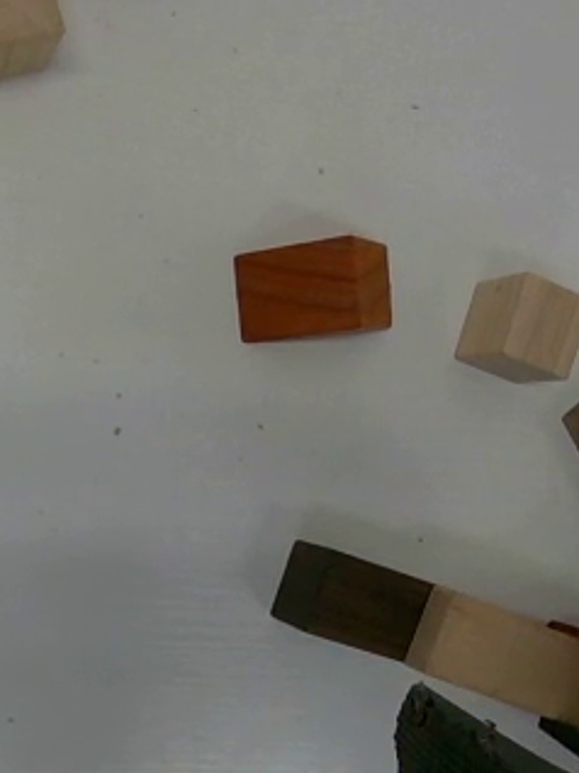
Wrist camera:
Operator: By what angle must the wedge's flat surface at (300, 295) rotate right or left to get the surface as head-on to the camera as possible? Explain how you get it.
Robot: Normal (right, down, forward): (-0.33, 0.06, -0.94)
Result: Turn it right by 19 deg.
